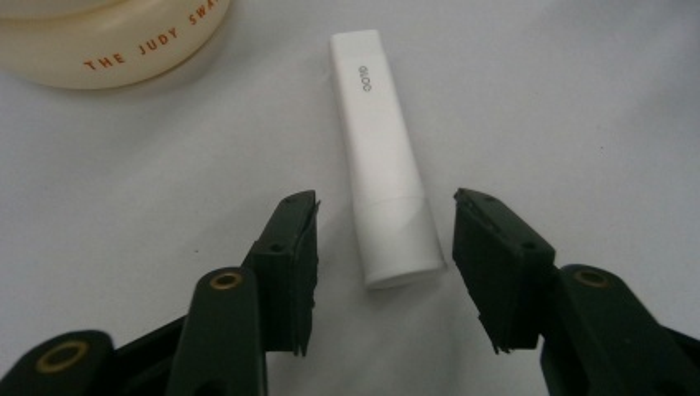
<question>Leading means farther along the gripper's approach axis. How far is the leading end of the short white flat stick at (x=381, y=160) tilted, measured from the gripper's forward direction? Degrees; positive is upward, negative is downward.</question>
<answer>52</answer>
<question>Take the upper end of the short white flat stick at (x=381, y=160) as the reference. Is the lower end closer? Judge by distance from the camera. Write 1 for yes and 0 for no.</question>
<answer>1</answer>
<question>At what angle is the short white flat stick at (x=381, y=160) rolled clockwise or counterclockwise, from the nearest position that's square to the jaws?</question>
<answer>12 degrees CCW</answer>
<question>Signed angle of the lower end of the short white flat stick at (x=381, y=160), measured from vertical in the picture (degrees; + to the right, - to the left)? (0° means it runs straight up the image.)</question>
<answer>12</answer>
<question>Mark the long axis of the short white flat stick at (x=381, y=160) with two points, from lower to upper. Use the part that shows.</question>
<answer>(x=407, y=283) and (x=353, y=30)</answer>
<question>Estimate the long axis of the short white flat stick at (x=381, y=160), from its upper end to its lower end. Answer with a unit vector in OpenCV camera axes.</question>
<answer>x=0.16, y=0.93, z=-0.33</answer>
